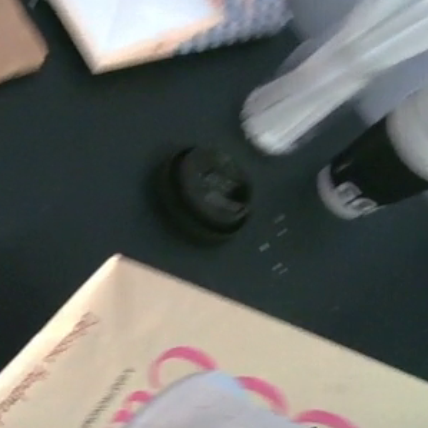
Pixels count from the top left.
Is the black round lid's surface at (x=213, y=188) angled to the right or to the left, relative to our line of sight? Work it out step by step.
Normal (right, down, forward): (0.58, -0.42, -0.70)
Result: To the right.
